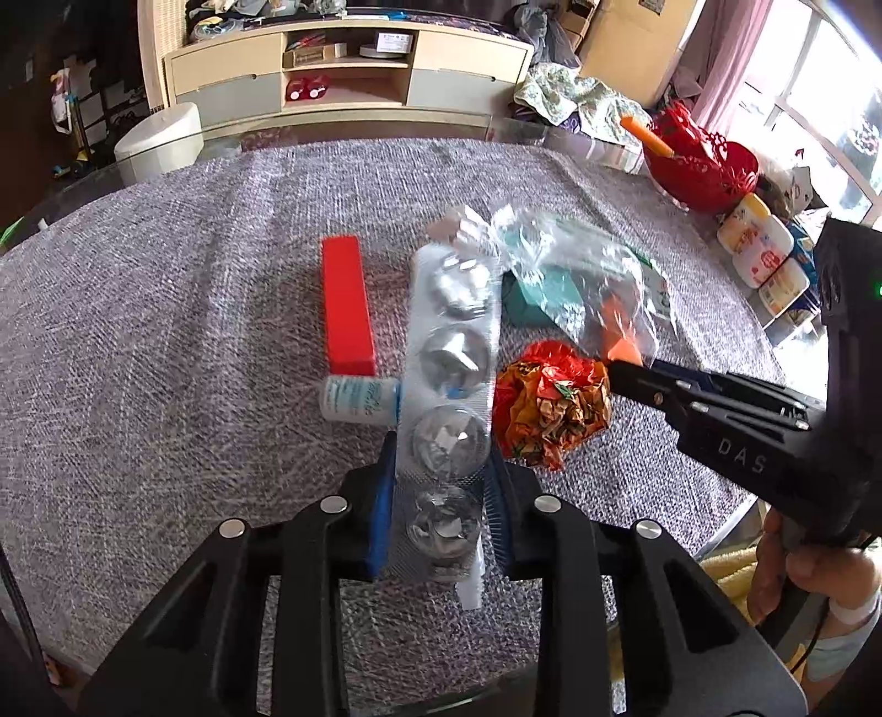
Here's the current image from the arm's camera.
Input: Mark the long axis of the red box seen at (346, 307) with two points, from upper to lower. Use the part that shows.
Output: (340, 236) and (355, 378)
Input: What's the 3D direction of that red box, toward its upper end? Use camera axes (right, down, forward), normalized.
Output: [-0.24, -0.86, 0.45]
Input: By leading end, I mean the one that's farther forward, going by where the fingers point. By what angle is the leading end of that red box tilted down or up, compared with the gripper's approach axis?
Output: 46 degrees up
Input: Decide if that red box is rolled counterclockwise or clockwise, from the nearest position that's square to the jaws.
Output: Counterclockwise
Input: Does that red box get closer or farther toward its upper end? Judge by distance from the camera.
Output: Farther
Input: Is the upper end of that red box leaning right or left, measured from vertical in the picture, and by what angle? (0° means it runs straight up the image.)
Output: 6 degrees left
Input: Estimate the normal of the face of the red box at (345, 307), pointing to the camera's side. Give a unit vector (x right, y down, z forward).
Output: [0.20, -0.50, -0.85]
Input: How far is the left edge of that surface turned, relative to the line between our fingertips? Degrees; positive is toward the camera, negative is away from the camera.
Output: 11
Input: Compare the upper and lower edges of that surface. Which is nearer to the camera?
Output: Lower
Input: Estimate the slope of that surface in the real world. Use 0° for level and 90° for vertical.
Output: 1 degree
